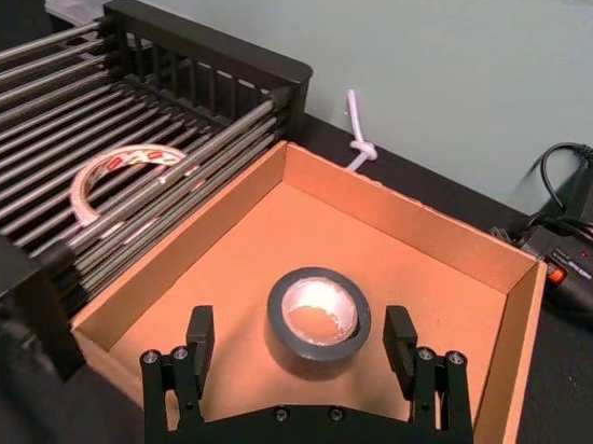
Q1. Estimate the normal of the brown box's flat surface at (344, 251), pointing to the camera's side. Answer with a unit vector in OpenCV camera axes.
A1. x=0.12, y=-0.69, z=-0.72

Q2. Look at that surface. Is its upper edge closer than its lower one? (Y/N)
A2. N

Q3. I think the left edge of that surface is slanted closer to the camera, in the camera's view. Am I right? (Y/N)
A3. Y

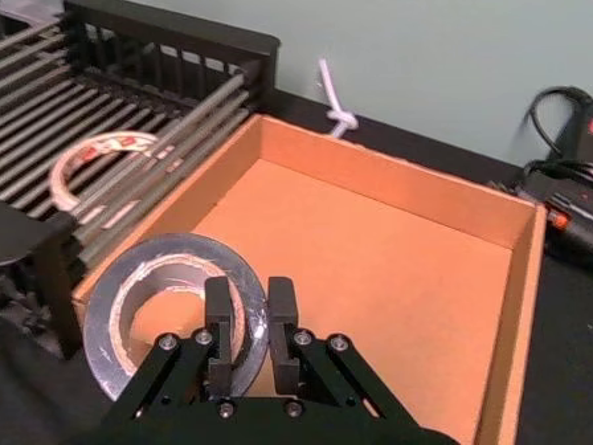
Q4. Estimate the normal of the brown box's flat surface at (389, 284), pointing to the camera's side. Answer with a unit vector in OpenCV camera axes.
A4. x=0.08, y=-0.72, z=-0.69

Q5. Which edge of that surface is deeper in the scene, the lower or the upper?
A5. Upper

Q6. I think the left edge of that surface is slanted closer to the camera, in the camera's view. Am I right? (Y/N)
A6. Y

